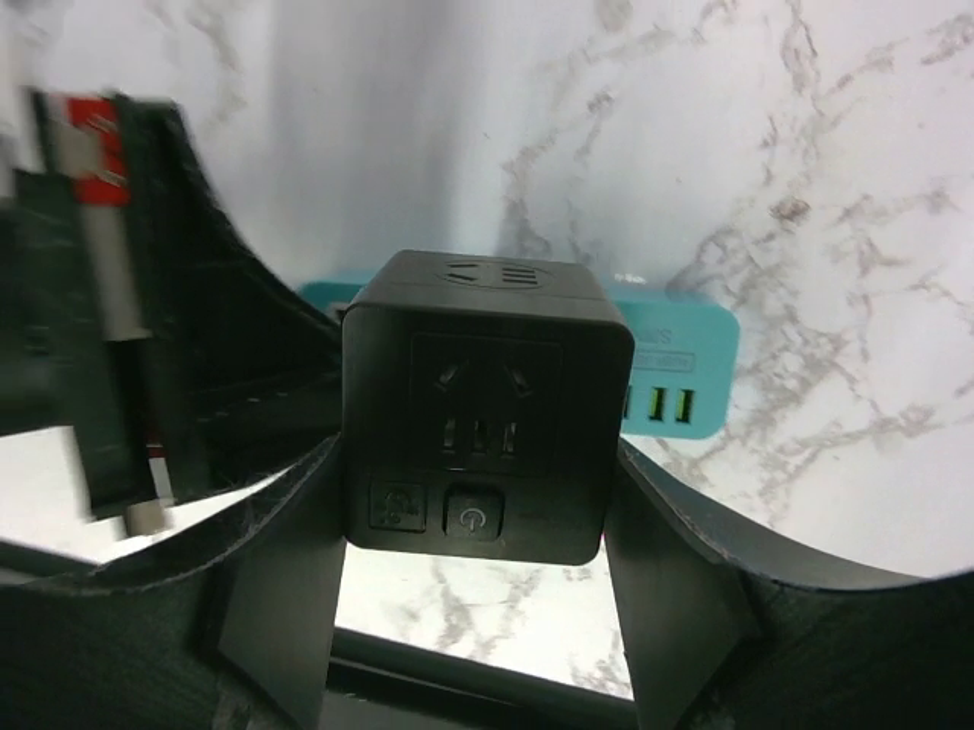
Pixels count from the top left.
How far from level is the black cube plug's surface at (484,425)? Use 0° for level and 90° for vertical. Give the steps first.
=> Normal (right, down, forward): [-0.04, 0.27, -0.96]
Up: [-0.11, 0.25, -0.96]
Result: 4°
